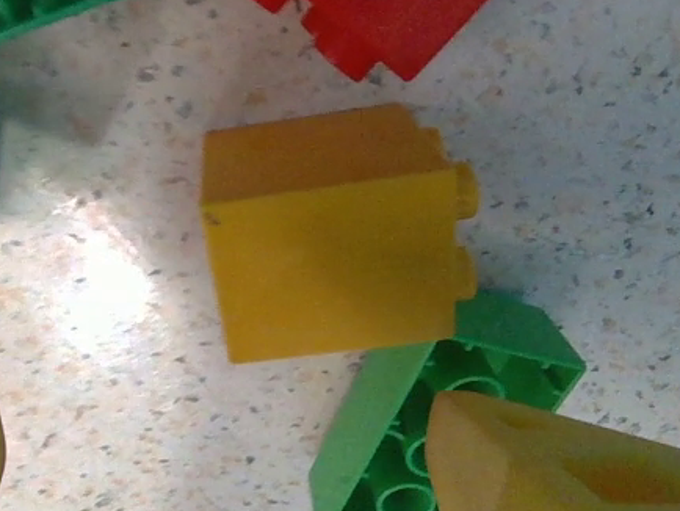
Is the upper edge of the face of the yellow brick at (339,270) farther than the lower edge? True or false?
false
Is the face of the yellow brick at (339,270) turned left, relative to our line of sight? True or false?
false
